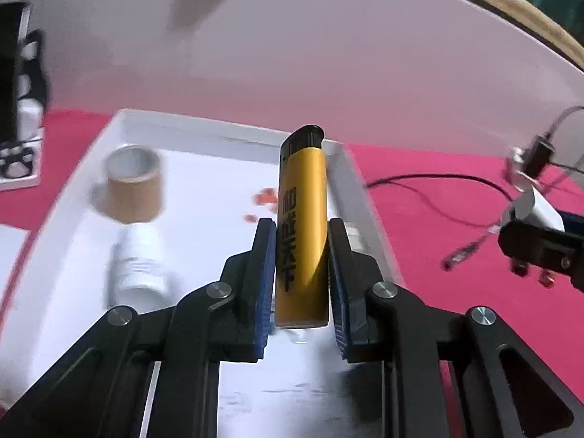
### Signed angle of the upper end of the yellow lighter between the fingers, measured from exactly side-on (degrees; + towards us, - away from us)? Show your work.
Ends: upper [300, 125]; lower [302, 329]
Axis, lower to upper (right, down, forward): (0.01, -0.92, 0.39)
Result: -24

